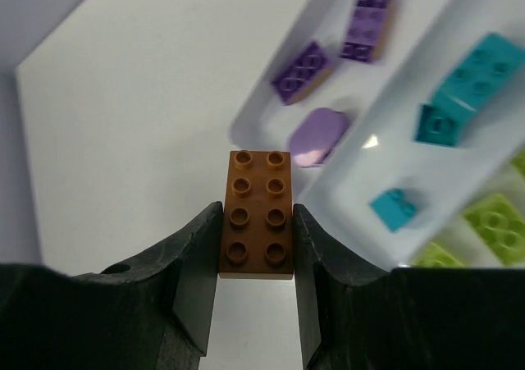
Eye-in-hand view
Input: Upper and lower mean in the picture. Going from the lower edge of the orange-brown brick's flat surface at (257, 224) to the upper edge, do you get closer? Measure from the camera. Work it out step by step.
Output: Normal (right, down, forward): [-0.03, -0.51, -0.86]
Result: no
